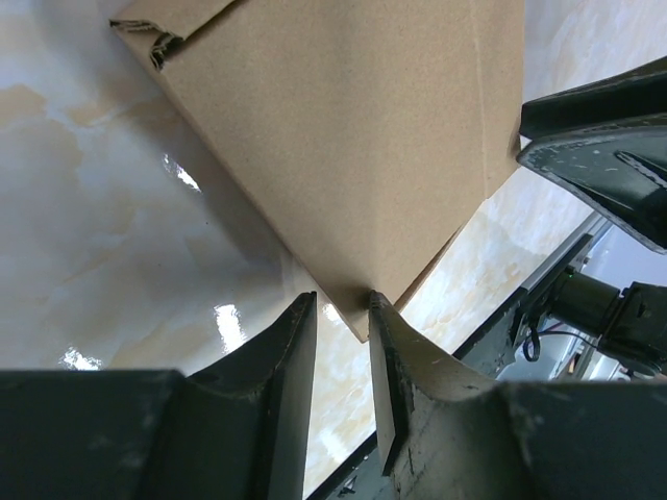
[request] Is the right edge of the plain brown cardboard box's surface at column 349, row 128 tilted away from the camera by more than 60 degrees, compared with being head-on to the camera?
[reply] no
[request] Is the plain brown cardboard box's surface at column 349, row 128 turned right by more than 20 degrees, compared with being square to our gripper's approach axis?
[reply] yes
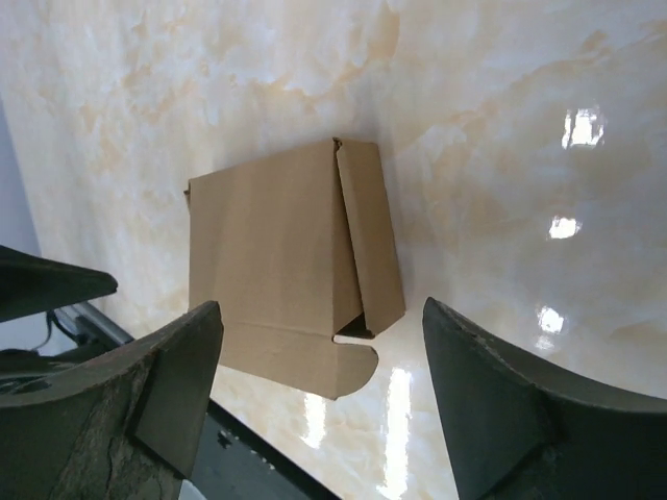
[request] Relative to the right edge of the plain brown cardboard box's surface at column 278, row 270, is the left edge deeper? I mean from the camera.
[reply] yes
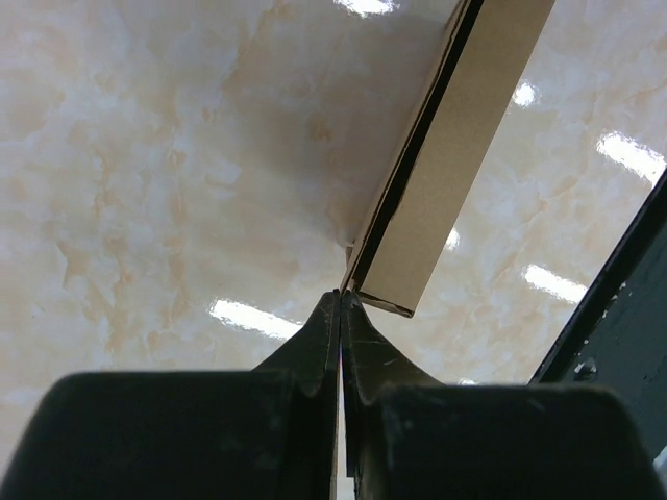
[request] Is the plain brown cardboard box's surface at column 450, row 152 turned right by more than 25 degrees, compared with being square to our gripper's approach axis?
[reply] no
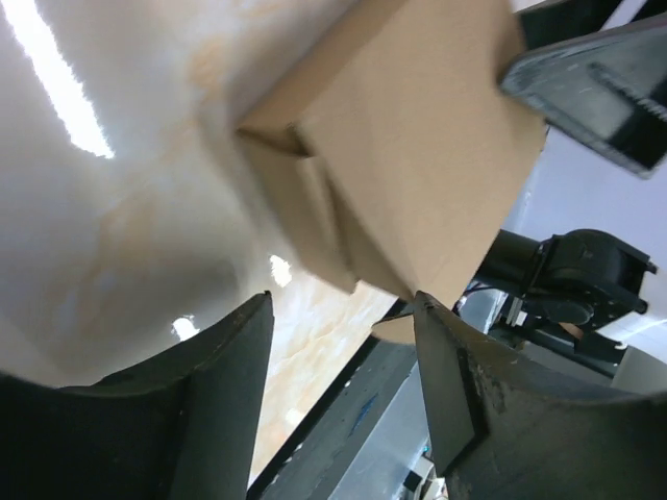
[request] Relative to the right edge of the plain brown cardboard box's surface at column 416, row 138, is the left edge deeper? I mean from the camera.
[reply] no
